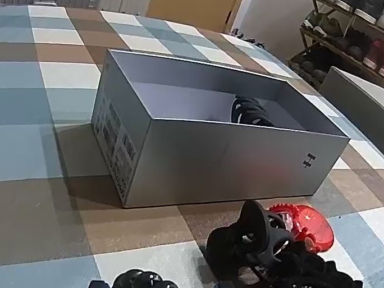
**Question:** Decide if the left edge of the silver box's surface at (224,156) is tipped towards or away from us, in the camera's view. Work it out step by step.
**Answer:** Normal (right, down, forward): [0.41, 0.59, -0.69]
Result: towards us

